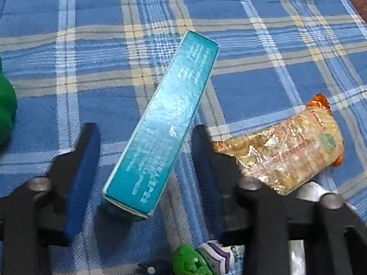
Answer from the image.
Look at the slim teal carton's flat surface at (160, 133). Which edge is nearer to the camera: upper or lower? lower
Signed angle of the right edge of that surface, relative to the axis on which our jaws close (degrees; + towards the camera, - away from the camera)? -8
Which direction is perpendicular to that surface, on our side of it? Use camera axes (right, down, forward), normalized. x=0.26, y=-0.35, z=-0.90
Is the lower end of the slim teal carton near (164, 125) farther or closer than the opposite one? closer
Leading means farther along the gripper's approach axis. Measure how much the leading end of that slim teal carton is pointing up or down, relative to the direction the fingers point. up by 35°
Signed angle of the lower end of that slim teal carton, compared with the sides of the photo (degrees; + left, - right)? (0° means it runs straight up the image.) 25
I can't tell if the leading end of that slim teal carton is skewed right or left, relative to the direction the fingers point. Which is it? right
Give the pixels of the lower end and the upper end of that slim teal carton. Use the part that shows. (121, 212) and (204, 37)
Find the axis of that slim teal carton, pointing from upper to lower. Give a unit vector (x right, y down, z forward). x=-0.35, y=0.84, z=-0.42
